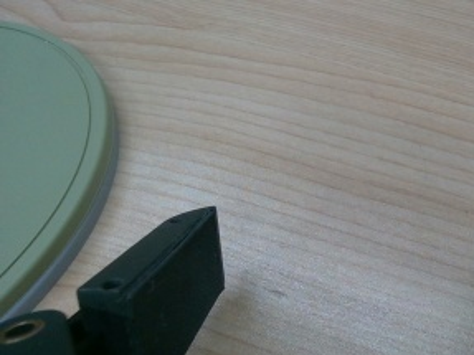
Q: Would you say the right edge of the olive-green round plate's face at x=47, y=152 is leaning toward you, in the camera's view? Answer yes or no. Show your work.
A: Normal (right, down, forward): x=-0.26, y=-0.54, z=-0.80
Result: Yes
